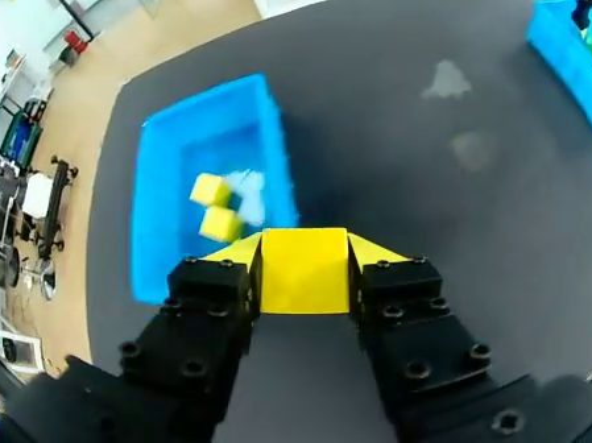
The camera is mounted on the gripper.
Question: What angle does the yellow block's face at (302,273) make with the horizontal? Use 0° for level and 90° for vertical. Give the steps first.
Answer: Normal (right, down, forward): (-0.06, -0.25, -0.97)
Up: (-0.28, -0.23, -0.93)
Result: 13 degrees

